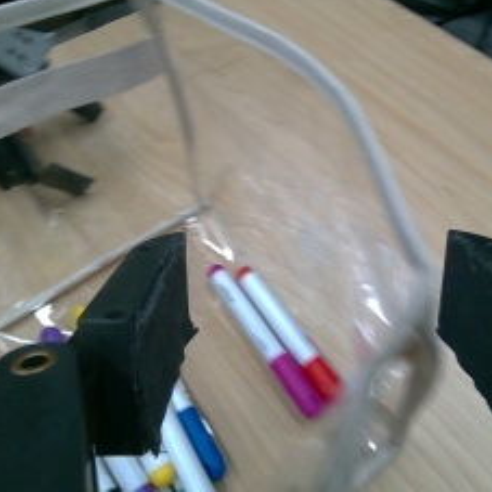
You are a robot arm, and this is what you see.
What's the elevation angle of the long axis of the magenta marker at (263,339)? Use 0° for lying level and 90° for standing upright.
2 degrees
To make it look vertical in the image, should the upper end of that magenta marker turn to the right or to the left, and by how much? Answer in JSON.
{"turn": "right", "degrees": 36}
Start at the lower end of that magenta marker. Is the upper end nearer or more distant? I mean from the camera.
more distant
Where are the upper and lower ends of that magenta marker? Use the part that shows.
(210,267) and (318,414)
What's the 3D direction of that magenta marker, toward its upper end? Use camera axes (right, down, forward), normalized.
(-0.54, -0.67, 0.51)
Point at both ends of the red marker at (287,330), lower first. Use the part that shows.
(337,395) and (240,268)
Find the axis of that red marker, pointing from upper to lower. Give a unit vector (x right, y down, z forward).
(0.54, 0.68, -0.49)
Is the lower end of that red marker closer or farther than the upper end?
closer
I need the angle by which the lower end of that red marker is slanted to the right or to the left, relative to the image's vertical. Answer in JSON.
{"direction": "right", "degrees": 37}
